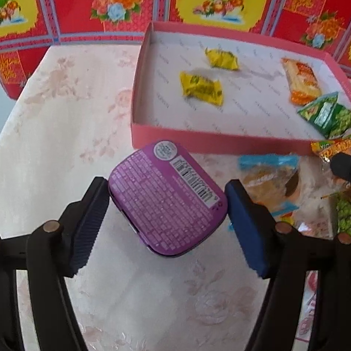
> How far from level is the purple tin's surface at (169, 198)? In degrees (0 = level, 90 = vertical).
8 degrees
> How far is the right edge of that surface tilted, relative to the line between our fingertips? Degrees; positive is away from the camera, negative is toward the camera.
-2
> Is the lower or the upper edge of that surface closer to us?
the lower edge
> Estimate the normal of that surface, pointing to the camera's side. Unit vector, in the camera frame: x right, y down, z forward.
(0.01, -0.36, -0.93)
